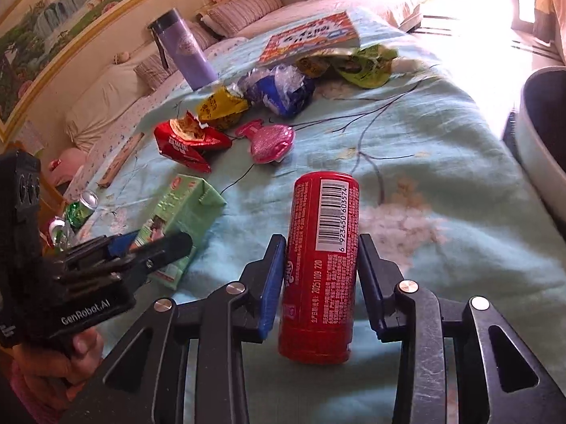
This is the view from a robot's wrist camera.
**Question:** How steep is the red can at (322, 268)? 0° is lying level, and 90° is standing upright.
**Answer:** 21°.

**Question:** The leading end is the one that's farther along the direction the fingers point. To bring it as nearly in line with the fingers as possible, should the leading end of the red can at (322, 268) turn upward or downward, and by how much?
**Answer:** Turn it 57° downward.

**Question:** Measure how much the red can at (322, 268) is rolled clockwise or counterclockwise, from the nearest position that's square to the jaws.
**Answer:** 4° clockwise.

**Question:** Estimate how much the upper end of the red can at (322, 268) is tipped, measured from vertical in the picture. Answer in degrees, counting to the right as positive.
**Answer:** 4

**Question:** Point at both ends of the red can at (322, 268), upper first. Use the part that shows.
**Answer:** (328, 171) and (315, 364)

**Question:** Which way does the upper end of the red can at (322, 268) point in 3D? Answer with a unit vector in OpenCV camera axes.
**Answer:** (0.10, -0.98, 0.17)

